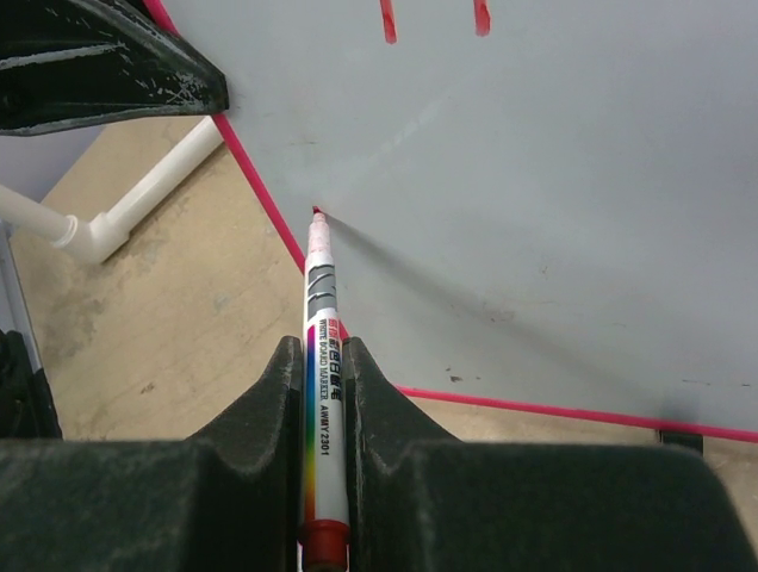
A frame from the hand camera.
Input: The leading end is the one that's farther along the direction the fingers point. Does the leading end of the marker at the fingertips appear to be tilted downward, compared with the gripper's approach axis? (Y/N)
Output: Y
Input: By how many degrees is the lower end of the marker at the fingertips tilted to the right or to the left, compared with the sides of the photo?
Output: To the right by 2 degrees
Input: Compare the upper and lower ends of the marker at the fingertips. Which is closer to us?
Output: The lower end
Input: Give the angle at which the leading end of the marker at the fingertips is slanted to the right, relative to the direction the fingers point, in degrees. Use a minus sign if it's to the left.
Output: -2
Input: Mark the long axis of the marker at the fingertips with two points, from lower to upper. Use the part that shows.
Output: (328, 571) and (318, 210)
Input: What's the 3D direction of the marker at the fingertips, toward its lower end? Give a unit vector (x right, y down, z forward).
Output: (0.11, 0.55, -0.83)
